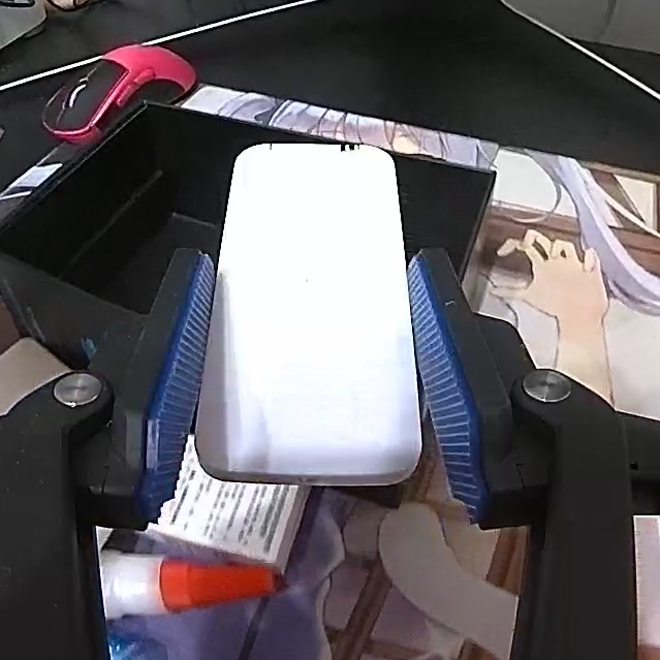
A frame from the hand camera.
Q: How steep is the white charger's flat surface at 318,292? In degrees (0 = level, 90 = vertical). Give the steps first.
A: Normal (right, down, forward): x=0.06, y=-0.52, z=-0.85
Up: x=-0.02, y=-0.62, z=-0.78
Result: 8°
